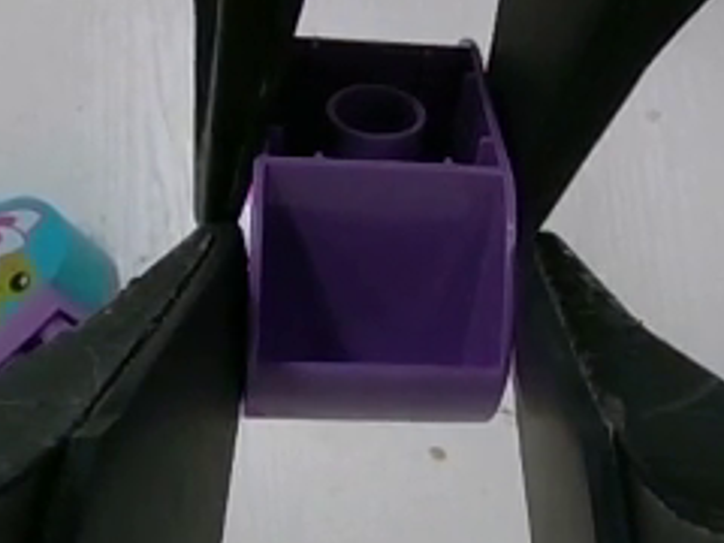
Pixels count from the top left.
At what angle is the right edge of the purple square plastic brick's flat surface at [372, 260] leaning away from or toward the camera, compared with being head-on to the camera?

3 degrees away

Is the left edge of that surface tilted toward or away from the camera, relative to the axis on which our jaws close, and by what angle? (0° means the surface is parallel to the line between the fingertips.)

6 degrees toward

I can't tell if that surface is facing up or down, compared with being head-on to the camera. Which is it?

down

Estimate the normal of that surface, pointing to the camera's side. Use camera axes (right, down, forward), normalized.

(0.05, 0.30, -0.95)

